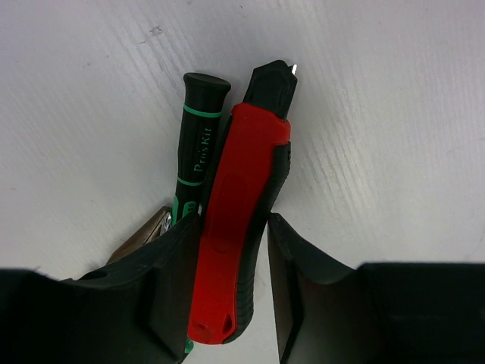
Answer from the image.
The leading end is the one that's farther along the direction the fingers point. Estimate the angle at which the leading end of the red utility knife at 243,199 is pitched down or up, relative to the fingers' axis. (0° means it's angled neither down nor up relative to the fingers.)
57 deg up
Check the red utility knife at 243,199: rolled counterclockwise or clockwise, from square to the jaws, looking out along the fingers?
Clockwise
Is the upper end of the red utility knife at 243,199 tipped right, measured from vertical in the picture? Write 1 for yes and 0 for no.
1
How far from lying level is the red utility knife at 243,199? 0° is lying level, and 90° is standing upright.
7 deg
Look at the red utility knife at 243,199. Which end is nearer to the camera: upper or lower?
The upper end
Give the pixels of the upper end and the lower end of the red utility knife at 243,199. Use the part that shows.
275,59 and 209,344
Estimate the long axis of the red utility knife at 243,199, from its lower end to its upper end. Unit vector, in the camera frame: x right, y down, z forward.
(0.21, -0.93, -0.29)
